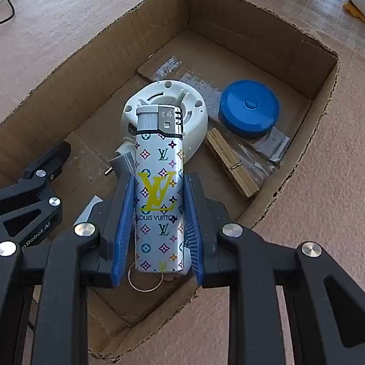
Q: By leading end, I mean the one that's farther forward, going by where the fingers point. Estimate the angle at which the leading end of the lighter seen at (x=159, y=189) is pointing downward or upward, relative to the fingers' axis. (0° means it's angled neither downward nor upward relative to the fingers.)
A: up by 60°
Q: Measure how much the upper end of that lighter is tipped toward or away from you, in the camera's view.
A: toward by 1°
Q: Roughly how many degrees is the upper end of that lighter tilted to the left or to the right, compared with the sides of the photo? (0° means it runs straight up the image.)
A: 0°
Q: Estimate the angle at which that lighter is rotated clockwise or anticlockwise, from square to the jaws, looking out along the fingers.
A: 0°
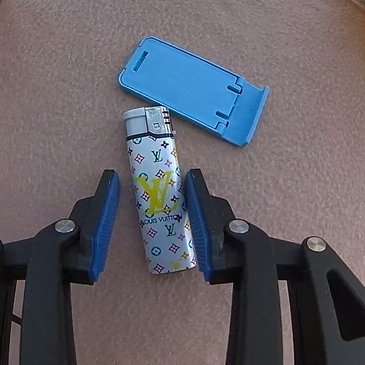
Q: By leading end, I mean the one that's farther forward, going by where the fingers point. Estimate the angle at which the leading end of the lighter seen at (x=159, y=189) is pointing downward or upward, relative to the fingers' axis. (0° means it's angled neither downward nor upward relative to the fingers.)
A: up by 59°
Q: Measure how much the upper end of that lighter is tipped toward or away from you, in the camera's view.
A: toward by 2°
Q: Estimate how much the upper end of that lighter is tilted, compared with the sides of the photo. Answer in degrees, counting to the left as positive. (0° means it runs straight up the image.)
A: 9
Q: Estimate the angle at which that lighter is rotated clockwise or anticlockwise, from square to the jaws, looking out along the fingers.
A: anticlockwise by 10°
